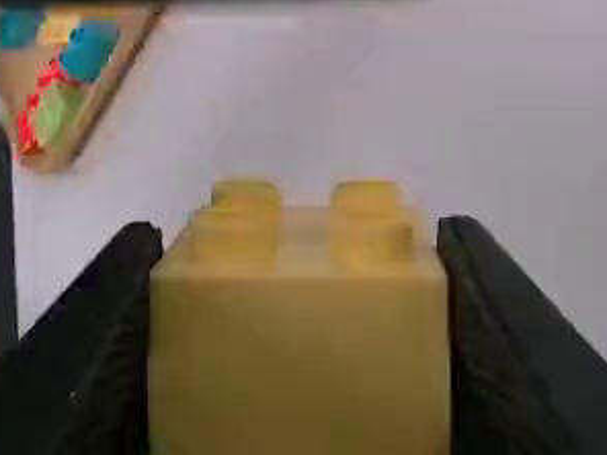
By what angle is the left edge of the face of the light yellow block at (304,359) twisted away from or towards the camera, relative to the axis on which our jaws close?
1 degree away from the camera
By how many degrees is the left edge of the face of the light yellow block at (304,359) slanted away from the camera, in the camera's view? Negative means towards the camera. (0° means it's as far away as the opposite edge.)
2
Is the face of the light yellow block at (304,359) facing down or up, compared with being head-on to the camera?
Down
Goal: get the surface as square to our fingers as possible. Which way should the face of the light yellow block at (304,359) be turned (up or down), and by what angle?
Turn it 30 degrees down
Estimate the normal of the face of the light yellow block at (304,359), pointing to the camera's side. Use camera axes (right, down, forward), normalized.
(-0.03, 0.24, -0.97)
